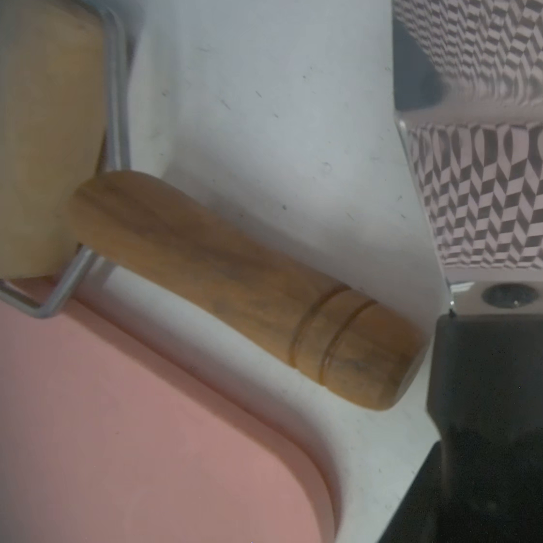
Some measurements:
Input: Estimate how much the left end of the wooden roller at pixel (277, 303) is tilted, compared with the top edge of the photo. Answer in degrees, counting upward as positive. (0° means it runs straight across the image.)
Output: 31
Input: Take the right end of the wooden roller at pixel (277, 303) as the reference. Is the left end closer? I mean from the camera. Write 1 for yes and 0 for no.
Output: 0
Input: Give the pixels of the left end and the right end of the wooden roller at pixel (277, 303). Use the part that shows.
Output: (80, 185) and (408, 383)
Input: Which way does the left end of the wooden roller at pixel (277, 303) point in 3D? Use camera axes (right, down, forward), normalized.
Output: [-0.72, -0.48, 0.51]
